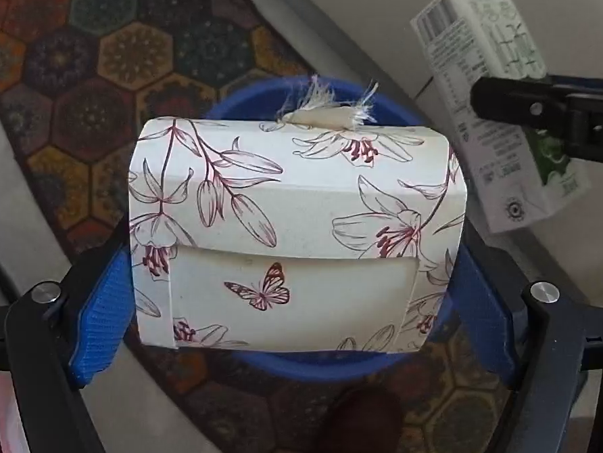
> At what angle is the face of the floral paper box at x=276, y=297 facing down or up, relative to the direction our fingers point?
4° up
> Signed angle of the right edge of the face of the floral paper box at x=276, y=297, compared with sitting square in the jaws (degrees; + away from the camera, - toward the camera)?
3
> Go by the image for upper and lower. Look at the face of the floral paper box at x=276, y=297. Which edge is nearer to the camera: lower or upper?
The upper edge
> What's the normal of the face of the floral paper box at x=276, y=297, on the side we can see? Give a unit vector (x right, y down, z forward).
(0.08, 0.48, -0.88)
